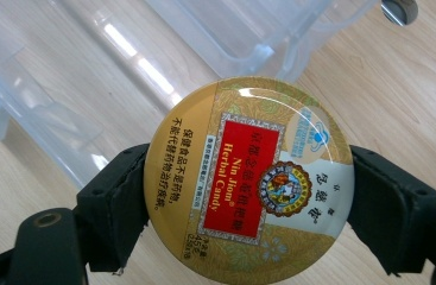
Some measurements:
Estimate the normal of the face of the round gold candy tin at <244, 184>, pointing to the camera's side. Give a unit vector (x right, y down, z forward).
x=-0.04, y=0.02, z=-1.00
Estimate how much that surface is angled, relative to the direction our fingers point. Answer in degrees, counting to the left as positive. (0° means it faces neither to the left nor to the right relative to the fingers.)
1
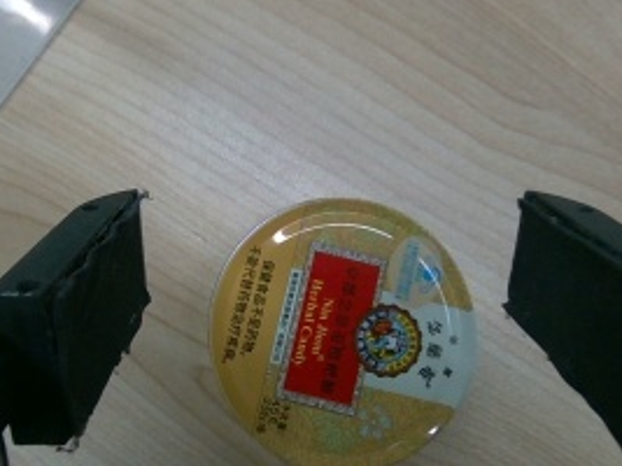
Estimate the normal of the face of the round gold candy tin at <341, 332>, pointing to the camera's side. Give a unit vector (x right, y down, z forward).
x=0.09, y=-0.06, z=-0.99
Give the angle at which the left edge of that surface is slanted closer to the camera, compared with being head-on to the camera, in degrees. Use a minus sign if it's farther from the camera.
9
